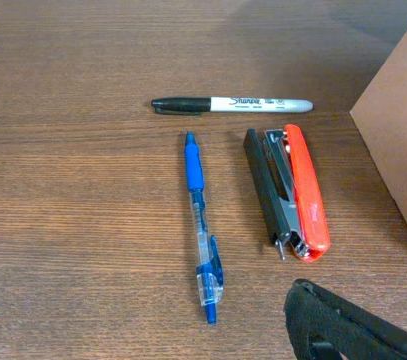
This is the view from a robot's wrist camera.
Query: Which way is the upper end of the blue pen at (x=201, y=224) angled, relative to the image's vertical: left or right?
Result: Left.
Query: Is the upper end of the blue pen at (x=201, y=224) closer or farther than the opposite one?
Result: Farther.
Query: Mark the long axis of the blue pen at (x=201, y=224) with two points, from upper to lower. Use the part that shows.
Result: (x=187, y=132) and (x=216, y=323)
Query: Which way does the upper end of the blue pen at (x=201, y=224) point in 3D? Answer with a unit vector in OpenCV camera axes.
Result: [-0.14, -0.84, 0.52]
